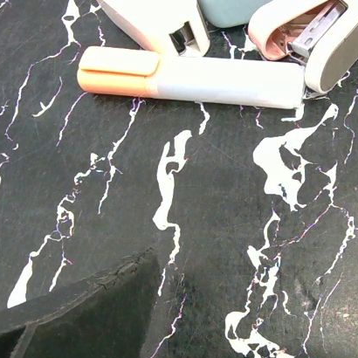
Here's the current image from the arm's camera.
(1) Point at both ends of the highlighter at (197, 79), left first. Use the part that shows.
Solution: (76, 68) and (305, 90)
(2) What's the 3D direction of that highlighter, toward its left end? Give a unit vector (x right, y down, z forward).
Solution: x=-0.93, y=-0.11, z=0.35
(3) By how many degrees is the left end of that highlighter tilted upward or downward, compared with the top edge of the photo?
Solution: 5° up
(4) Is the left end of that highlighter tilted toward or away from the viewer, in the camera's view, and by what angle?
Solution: 20° away
